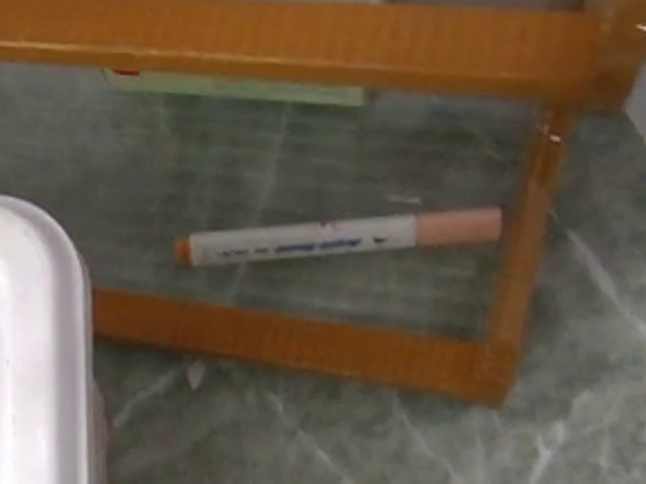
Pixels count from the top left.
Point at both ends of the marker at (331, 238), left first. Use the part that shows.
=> (175, 252) and (501, 223)
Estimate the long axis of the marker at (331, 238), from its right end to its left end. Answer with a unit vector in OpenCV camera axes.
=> (-1.00, 0.05, -0.01)
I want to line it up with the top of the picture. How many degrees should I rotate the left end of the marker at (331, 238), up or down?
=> Turn it 5 deg up.
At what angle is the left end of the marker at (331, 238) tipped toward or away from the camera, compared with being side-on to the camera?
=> 1 deg toward.
